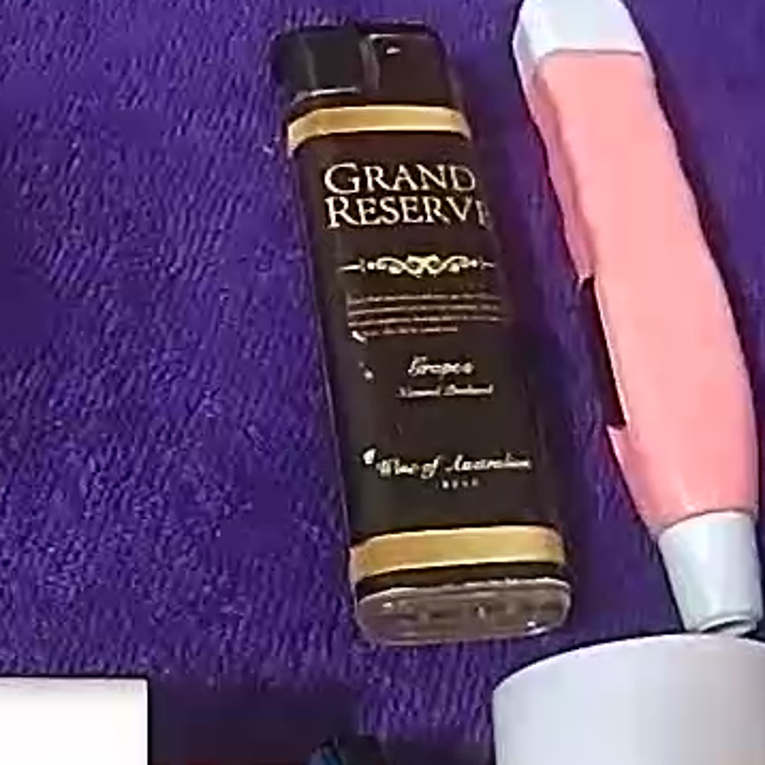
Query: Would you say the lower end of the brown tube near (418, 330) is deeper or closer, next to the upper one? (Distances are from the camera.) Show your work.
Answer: Ends: lower (470, 645); upper (353, 18)
Axis, upper to lower (right, down, forward): (0.14, 0.87, -0.48)
Result: closer
